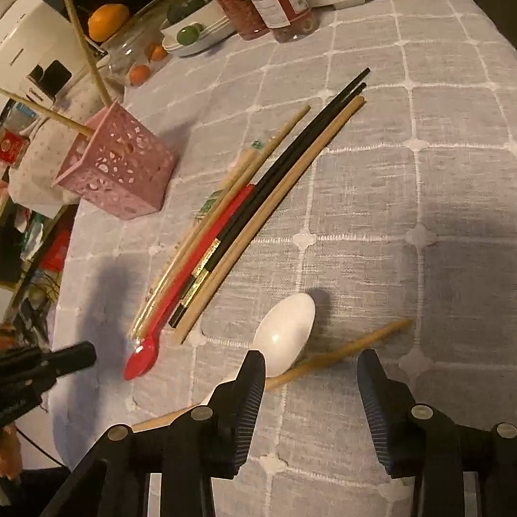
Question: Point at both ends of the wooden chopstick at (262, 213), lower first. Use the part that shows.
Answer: (175, 340) and (362, 97)

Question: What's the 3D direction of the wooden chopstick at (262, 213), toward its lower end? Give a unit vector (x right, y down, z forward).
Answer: [-0.59, 0.81, 0.03]

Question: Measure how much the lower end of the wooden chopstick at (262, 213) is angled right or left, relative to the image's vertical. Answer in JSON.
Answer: {"direction": "left", "degrees": 38}

